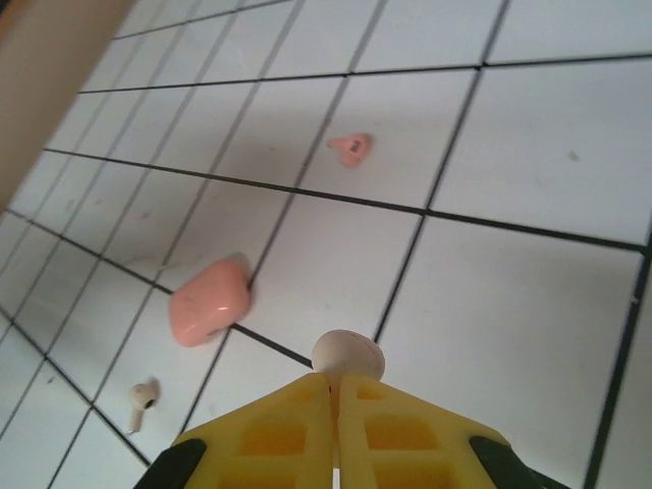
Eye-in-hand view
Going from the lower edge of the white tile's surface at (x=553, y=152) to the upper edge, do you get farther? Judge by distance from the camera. yes
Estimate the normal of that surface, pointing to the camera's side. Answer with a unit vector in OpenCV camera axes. (-0.50, -0.39, -0.77)
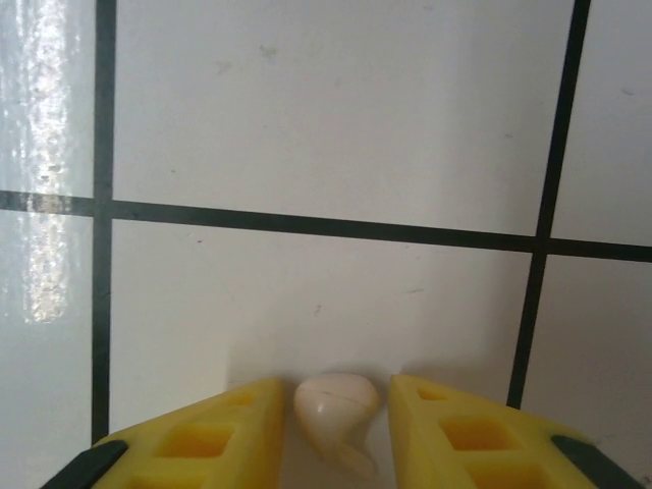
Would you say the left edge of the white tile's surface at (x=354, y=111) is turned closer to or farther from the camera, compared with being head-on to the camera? closer to the camera
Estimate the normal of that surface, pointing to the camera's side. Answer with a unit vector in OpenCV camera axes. (0.09, 0.14, -0.99)
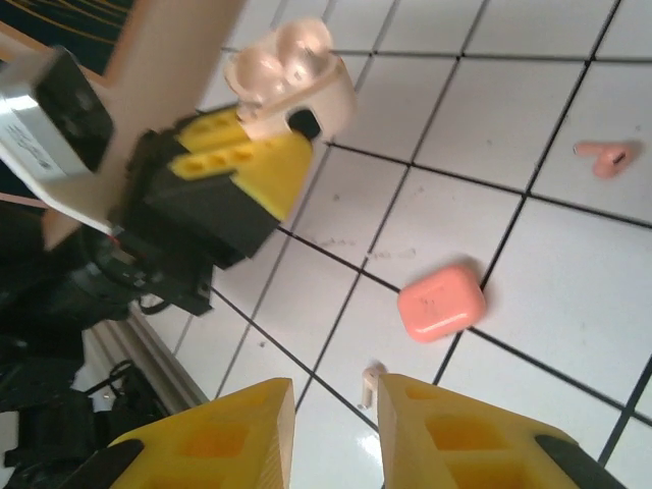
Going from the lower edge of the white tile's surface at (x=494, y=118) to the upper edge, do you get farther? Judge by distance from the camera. yes
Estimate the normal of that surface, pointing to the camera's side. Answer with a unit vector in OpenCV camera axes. (-0.62, -0.25, -0.74)
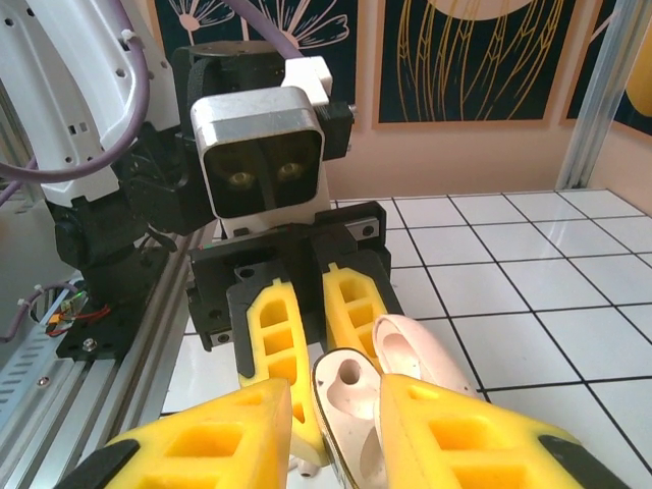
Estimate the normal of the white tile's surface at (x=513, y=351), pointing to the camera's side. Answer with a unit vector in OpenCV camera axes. (-0.01, -0.84, -0.54)
